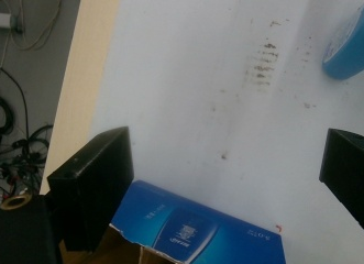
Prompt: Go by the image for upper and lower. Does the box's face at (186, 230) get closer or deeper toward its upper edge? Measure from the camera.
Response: deeper

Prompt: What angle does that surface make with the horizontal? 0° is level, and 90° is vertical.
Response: 89 degrees

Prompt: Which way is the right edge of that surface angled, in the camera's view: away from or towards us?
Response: away

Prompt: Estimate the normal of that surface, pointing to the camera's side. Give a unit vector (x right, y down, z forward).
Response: [0.29, -0.95, -0.11]

